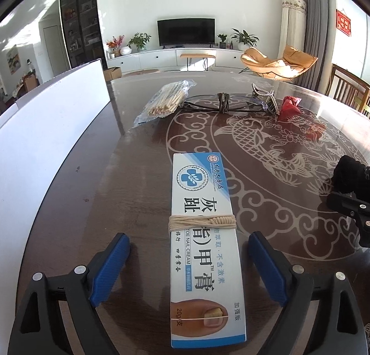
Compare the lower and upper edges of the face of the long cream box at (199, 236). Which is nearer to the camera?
Lower.
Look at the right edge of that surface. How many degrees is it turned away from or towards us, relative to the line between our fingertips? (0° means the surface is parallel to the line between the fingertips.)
2° towards.
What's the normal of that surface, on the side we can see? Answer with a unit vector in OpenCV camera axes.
x=-0.03, y=-0.65, z=-0.76
